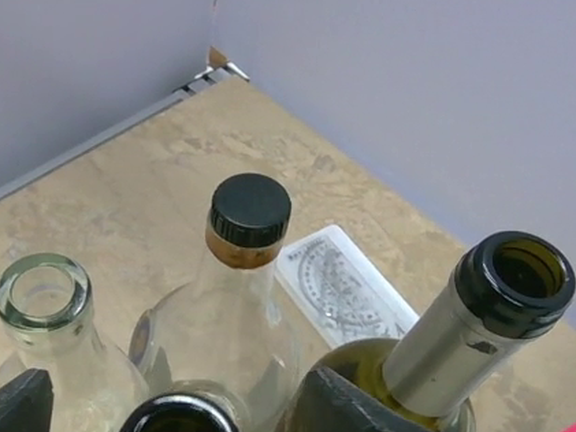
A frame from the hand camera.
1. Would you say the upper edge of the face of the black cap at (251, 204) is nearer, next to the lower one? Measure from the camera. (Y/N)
N
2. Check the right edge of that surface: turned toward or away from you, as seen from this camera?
Away
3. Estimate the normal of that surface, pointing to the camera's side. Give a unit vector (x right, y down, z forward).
[0.16, -0.62, -0.77]
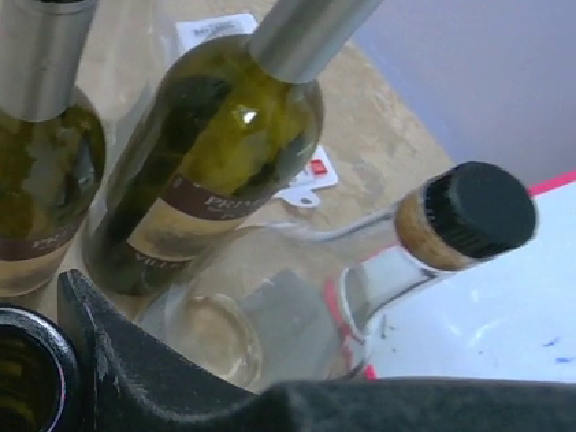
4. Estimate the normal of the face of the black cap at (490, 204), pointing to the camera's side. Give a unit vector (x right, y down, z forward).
[0.44, -0.38, -0.81]
